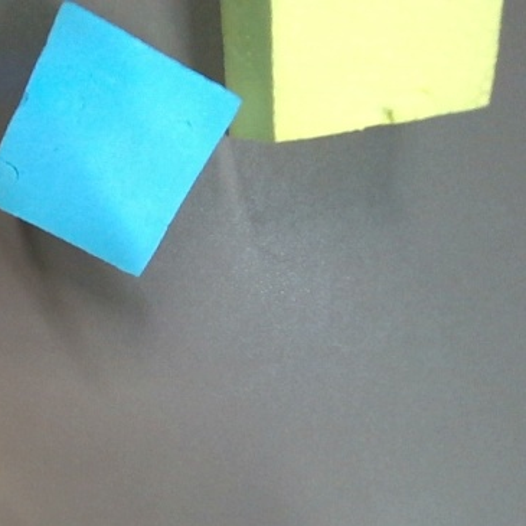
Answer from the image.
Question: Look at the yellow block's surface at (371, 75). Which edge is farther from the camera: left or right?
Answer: Right.

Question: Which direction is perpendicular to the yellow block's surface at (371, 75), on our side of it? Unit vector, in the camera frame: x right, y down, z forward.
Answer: x=0.25, y=0.28, z=-0.92

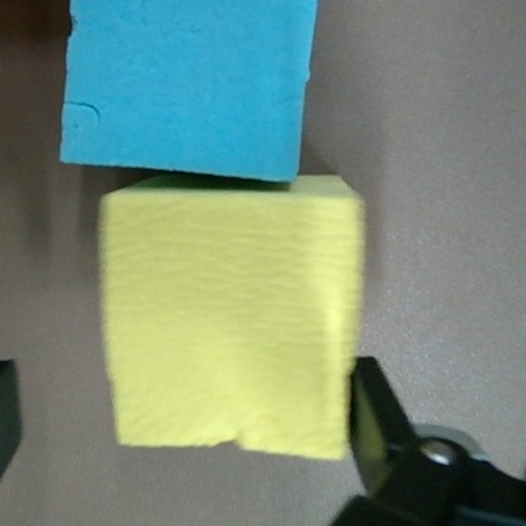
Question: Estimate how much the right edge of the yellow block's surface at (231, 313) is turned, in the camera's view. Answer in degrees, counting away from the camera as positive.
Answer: -4

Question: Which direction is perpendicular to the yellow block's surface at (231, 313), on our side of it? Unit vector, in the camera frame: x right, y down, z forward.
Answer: x=-0.02, y=0.20, z=-0.98

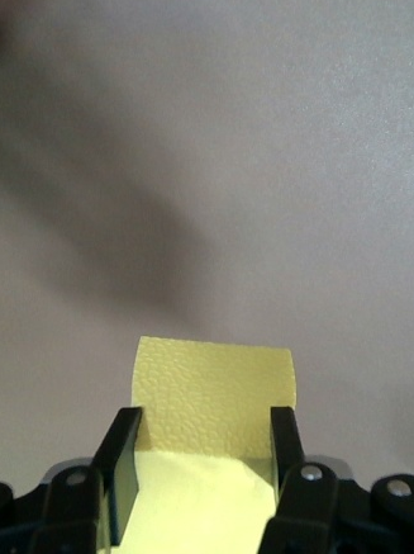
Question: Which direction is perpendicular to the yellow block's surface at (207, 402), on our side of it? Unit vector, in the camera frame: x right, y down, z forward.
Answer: x=0.08, y=-0.82, z=-0.57

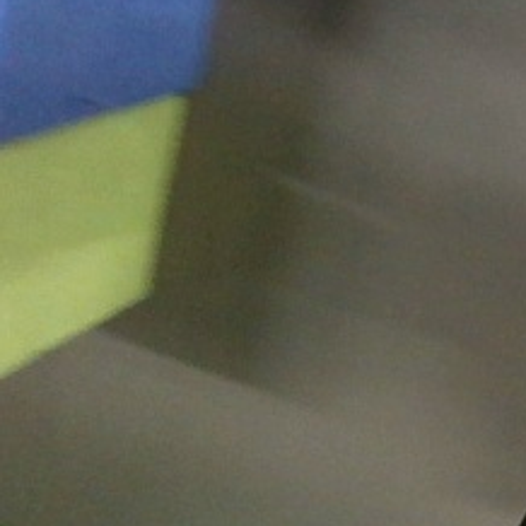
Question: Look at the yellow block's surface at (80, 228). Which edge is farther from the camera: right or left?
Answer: Right.

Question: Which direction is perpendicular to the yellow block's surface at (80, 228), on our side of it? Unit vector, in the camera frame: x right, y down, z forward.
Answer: x=0.83, y=0.40, z=-0.39

